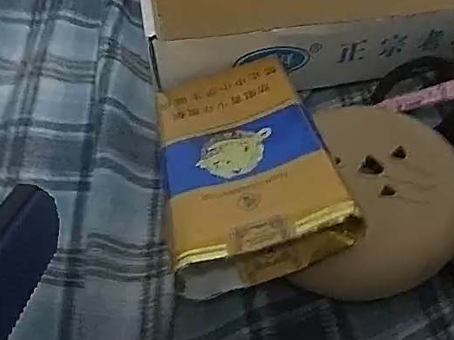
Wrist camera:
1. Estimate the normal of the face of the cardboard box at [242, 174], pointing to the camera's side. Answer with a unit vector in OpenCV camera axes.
(-0.25, -0.66, -0.71)
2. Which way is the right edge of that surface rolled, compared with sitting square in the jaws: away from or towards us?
Towards.
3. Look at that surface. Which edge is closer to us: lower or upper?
Lower.
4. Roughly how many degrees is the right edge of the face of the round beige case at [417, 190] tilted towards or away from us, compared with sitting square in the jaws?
Towards by 5 degrees.
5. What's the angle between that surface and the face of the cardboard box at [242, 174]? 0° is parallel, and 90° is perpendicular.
8 degrees.
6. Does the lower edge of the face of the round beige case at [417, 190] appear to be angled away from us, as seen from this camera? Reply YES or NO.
NO
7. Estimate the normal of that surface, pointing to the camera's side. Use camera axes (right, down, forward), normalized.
(-0.14, -0.60, -0.78)
